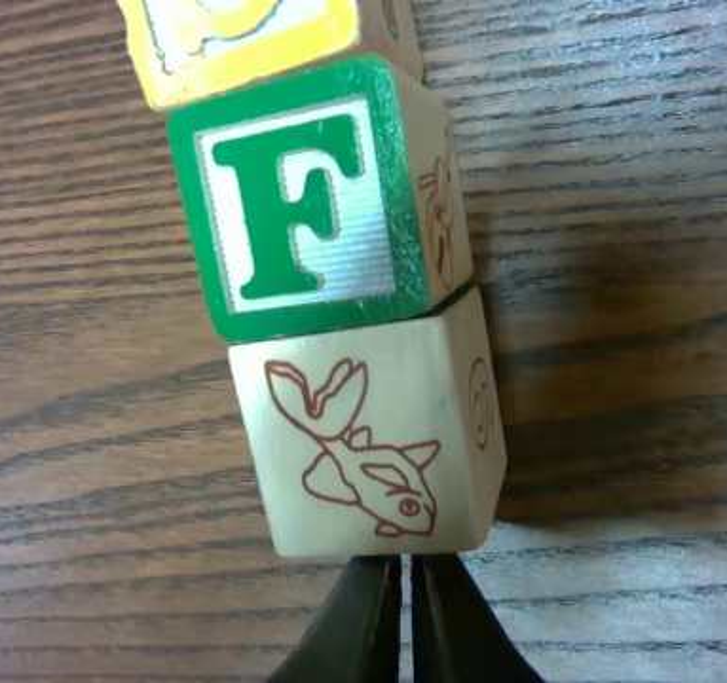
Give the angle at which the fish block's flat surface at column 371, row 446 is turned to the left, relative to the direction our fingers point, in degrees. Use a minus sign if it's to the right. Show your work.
Normal (right, down, forward): x=-0.27, y=0.21, z=-0.94
Fingers: x=0.07, y=-0.42, z=0.91
Result: 12
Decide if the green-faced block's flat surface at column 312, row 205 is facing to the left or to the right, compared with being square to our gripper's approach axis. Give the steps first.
Normal (right, down, forward): x=-0.32, y=0.21, z=-0.92
Fingers: x=0.07, y=-0.42, z=0.91
Result: To the left
